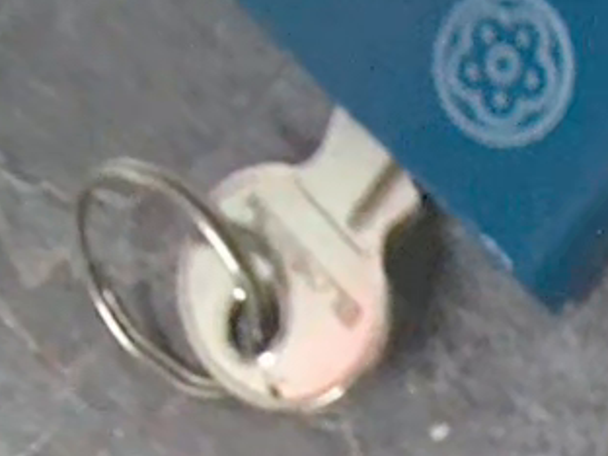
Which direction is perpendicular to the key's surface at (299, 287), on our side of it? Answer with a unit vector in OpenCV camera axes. [-0.51, -0.29, -0.81]
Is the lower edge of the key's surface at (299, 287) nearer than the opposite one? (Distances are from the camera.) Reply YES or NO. YES
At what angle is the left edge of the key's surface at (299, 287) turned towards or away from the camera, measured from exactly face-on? 32 degrees away from the camera
